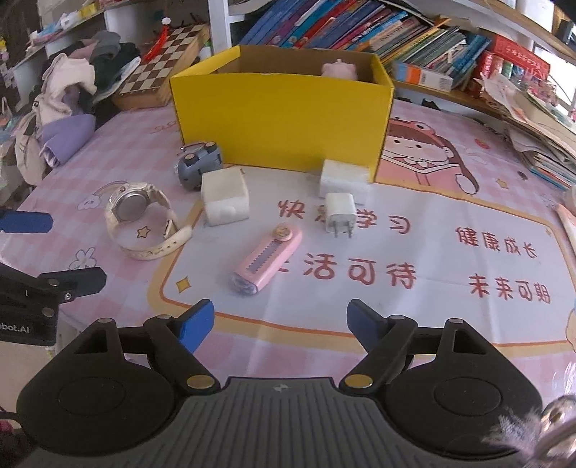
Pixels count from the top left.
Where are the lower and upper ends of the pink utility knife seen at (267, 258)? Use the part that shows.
(238, 290) and (297, 226)

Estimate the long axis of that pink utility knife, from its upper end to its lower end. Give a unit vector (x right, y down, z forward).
[-0.59, 0.64, -0.49]

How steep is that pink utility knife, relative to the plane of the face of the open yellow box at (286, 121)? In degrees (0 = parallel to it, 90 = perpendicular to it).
66 deg.

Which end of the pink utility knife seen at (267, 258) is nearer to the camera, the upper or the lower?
Lower.

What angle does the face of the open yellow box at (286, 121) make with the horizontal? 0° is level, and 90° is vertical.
90 deg.

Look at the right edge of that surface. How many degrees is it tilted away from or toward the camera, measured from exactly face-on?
14 deg toward.

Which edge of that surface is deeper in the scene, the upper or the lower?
Lower.

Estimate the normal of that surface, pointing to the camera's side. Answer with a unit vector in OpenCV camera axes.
[-0.21, 0.74, -0.64]

